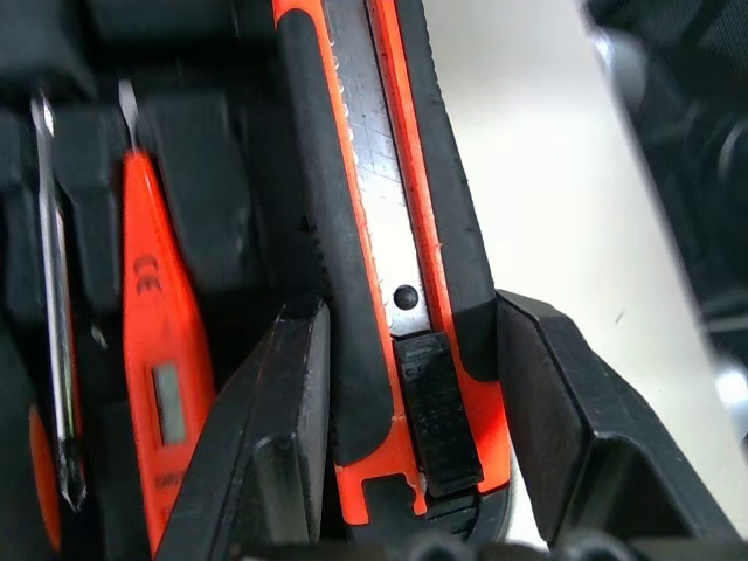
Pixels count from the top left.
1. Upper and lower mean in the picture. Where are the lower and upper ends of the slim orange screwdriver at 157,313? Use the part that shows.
183,546 and 135,83
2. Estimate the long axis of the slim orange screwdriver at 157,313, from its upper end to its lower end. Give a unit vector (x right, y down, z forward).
x=0.19, y=0.96, z=-0.20
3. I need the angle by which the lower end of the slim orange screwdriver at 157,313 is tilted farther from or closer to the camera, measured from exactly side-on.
14° closer
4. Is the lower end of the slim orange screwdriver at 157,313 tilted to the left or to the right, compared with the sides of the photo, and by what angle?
6° right
